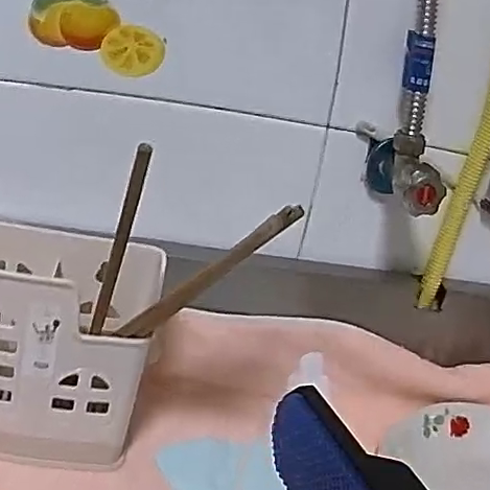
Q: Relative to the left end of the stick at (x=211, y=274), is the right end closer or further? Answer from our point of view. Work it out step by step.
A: Ends: right (x=300, y=204); left (x=120, y=340)
Axis, left to right (right, down, forward): x=0.70, y=-0.53, z=-0.48
Result: closer
